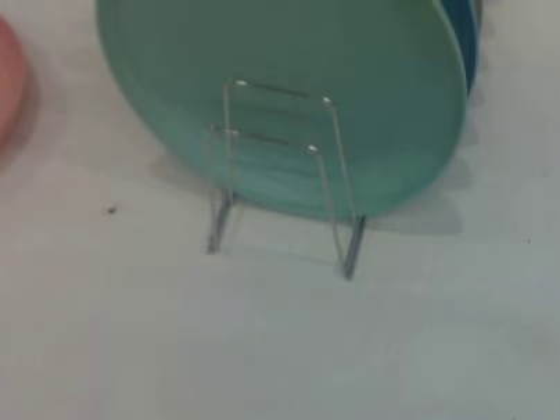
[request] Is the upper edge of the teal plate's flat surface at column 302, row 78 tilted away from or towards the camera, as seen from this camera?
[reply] Towards the camera
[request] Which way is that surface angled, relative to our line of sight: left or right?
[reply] Left
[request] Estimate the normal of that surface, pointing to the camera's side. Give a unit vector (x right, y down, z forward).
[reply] (-0.27, 0.66, -0.70)
